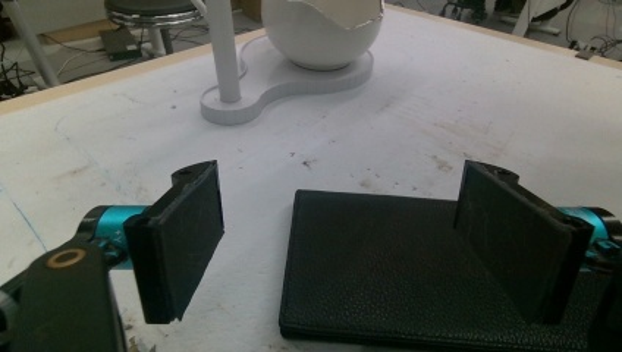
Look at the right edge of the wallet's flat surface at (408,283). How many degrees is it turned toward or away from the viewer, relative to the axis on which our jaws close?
away by 3 degrees

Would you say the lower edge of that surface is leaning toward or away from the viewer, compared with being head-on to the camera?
toward

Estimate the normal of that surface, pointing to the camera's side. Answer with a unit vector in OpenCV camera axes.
(0.05, -0.73, -0.68)

